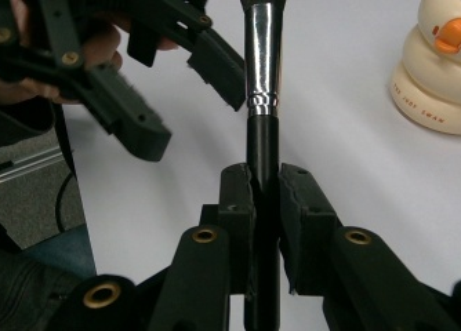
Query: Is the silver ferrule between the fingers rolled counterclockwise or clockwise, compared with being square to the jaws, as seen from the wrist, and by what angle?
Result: 2 deg clockwise.
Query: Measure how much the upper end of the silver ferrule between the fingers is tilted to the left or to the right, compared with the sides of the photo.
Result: 1 deg to the right.
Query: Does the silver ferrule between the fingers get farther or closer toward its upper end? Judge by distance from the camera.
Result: Farther.
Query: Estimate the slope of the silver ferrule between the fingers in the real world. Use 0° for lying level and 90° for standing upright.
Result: 30 deg.
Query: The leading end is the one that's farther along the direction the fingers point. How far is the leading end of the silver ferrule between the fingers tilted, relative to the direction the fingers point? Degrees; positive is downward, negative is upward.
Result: -67
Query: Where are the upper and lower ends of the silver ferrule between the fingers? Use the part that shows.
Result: [265, 3] and [262, 115]
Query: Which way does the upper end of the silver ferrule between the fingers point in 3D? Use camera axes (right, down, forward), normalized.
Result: (0.03, -1.00, 0.08)
